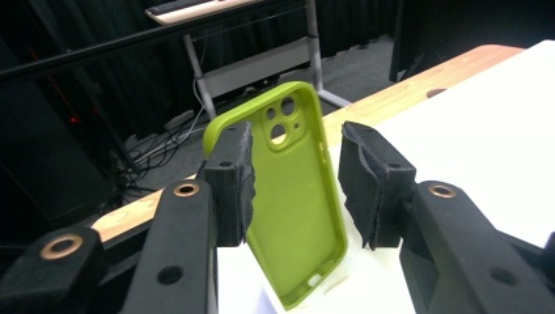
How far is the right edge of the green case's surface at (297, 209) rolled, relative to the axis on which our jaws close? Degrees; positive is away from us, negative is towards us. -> 34
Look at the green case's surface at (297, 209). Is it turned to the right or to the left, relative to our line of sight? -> right
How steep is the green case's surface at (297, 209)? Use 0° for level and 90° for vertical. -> 77 degrees
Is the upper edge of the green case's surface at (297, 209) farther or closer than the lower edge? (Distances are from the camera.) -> closer
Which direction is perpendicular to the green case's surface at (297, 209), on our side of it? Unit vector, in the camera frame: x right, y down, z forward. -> [0.57, 0.24, -0.79]
